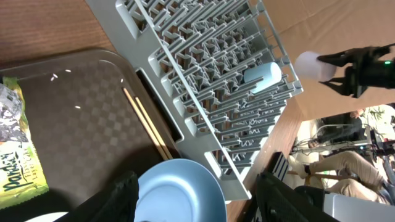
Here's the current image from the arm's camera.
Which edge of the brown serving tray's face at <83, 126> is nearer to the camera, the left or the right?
the left edge
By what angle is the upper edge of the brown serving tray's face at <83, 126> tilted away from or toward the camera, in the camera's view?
11 degrees away from the camera
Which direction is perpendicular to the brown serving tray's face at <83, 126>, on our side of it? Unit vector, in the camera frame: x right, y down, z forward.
[0.66, -0.25, -0.71]
